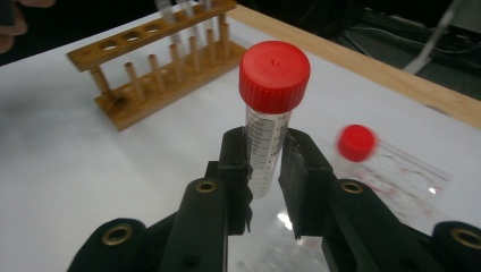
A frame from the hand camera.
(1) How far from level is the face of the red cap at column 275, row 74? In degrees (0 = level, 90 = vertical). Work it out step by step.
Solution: Normal (right, down, forward): x=-0.05, y=-0.46, z=-0.89
Up: x=-0.01, y=-0.65, z=-0.76
Result: 14°
